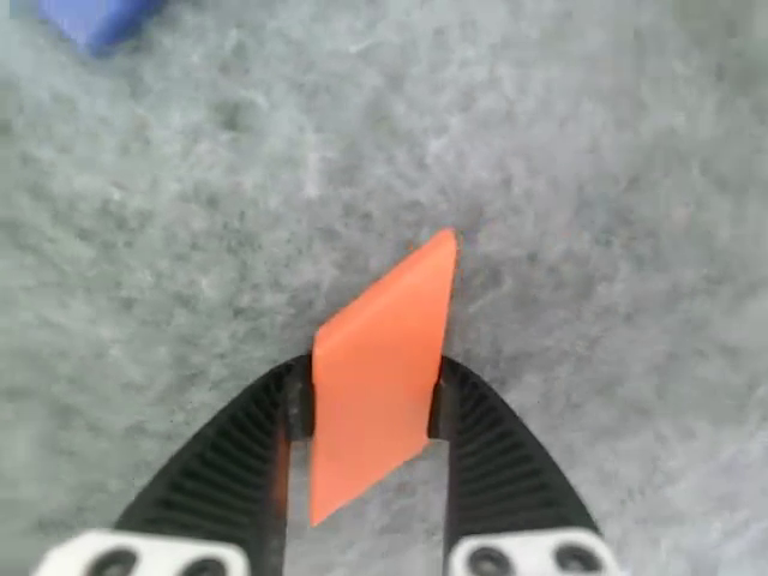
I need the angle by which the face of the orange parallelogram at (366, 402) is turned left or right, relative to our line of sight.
8 degrees right
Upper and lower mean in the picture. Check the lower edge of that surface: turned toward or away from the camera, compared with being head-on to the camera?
away from the camera
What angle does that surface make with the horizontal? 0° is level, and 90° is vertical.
2 degrees
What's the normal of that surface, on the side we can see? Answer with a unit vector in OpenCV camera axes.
(0.13, 0.44, -0.89)
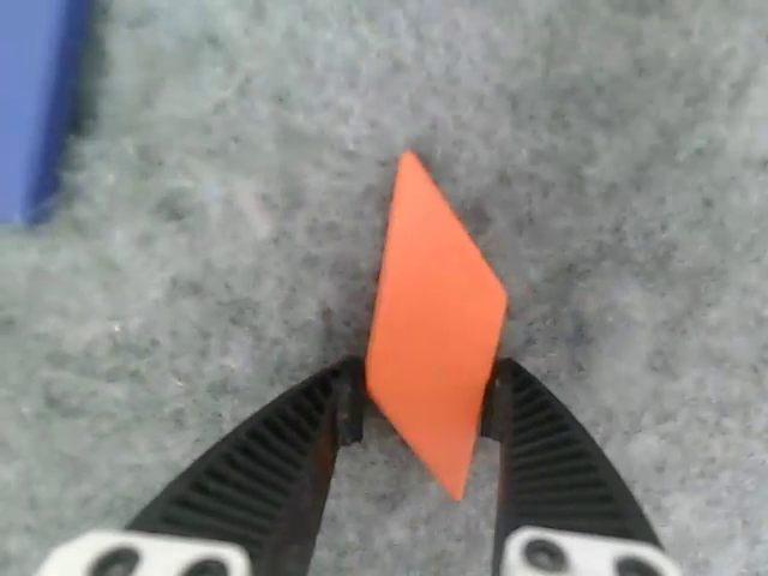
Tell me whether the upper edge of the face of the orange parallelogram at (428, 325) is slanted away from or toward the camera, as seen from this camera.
toward the camera
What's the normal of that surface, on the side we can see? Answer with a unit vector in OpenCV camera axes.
(0.14, 0.24, -0.96)
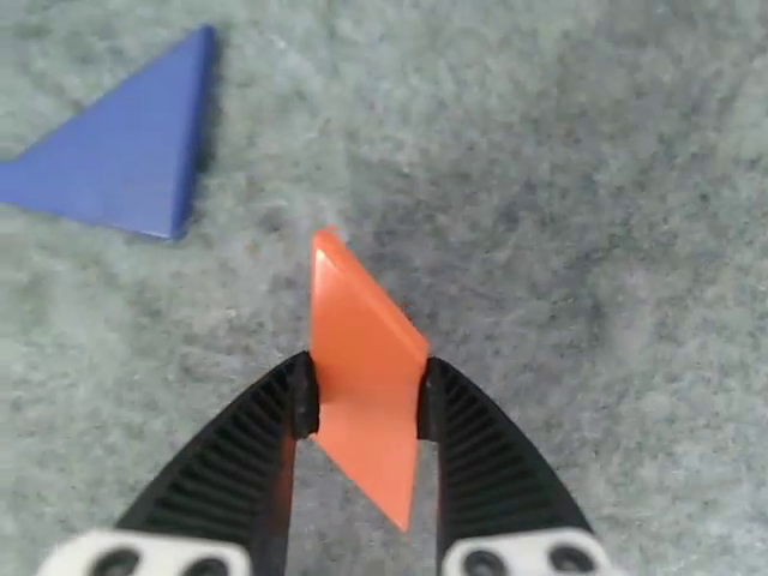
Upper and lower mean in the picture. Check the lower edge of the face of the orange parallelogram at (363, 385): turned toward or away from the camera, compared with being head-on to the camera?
away from the camera
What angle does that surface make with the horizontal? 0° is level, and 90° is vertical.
20 degrees
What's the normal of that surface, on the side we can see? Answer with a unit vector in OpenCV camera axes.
(-0.22, 0.49, -0.85)
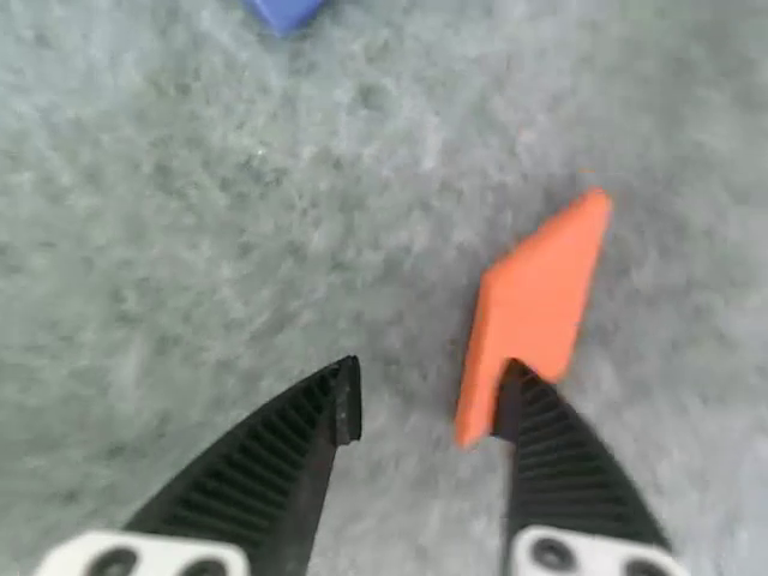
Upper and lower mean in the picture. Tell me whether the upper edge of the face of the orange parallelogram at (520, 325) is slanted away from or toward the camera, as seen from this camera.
toward the camera
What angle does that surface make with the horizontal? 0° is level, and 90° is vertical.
10 degrees
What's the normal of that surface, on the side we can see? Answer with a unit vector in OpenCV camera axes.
(0.30, 0.40, -0.87)
